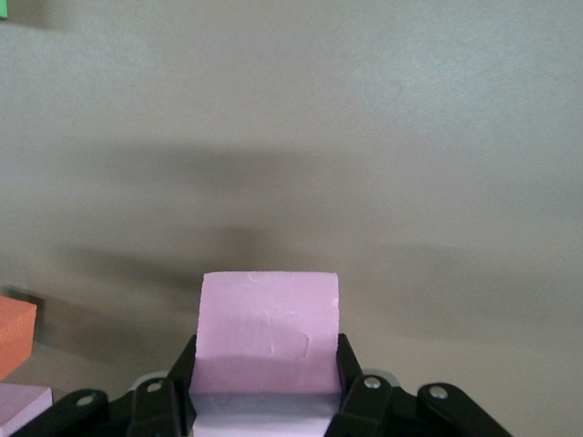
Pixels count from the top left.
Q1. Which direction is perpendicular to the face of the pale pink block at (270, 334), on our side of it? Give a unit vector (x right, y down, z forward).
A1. (-0.01, -0.54, -0.84)

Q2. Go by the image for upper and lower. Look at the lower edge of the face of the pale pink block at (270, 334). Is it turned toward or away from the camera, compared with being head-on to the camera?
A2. toward

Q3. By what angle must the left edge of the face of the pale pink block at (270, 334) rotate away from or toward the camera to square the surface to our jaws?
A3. 0 degrees

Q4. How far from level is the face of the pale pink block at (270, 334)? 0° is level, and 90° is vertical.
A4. 50 degrees

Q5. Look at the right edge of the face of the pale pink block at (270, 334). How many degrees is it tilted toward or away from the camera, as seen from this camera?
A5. toward by 4 degrees

